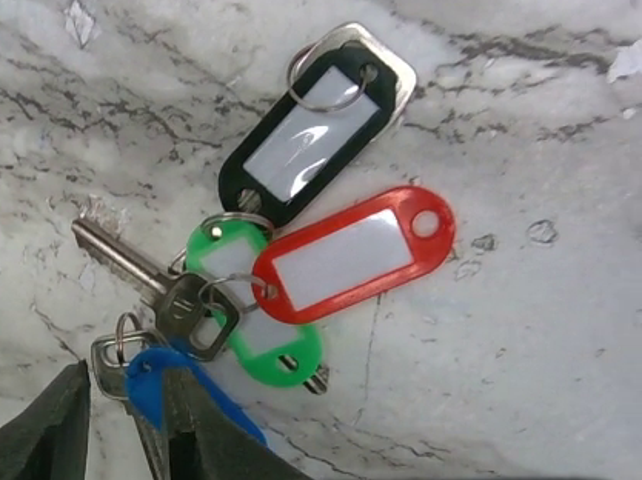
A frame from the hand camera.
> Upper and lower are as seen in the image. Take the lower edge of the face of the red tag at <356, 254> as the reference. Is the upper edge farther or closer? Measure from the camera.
closer
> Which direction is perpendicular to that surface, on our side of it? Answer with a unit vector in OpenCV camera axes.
x=0.09, y=0.12, z=-0.99
